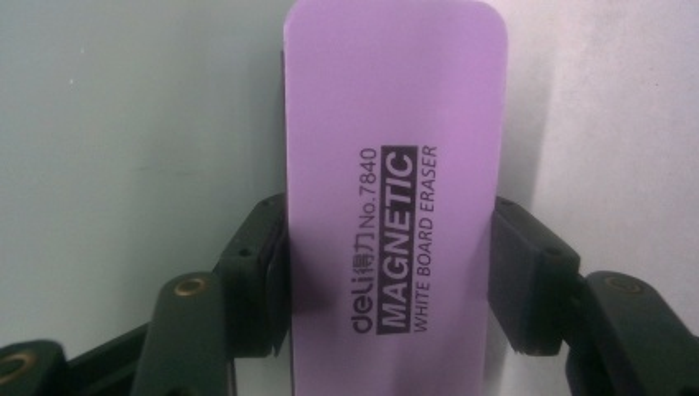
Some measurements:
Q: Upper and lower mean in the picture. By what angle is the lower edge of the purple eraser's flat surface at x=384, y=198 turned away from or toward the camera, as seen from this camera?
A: Away by 6°
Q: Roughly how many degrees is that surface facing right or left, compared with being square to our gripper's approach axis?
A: Right by 6°
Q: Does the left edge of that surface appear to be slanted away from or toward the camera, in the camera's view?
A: Toward
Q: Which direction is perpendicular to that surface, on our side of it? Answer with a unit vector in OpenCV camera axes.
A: [0.10, 0.10, -0.99]
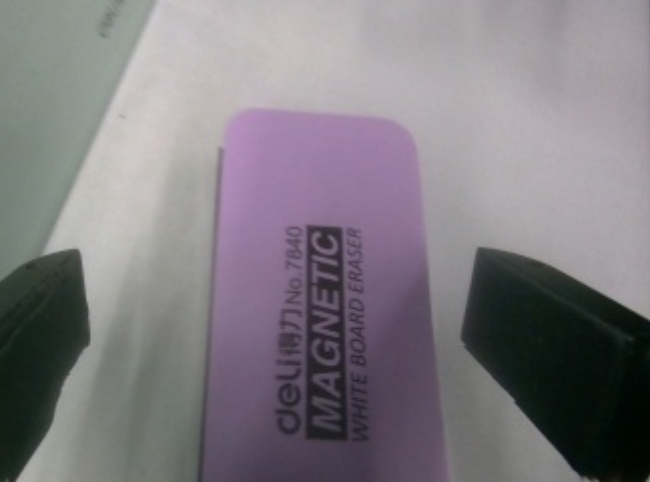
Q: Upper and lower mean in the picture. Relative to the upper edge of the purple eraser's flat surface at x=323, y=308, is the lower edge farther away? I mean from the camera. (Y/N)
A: N
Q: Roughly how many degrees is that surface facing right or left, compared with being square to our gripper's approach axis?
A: Right by 4°
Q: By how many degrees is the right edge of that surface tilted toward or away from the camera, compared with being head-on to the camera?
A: Away by 15°
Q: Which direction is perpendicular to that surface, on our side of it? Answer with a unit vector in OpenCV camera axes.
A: [0.26, -0.31, -0.92]
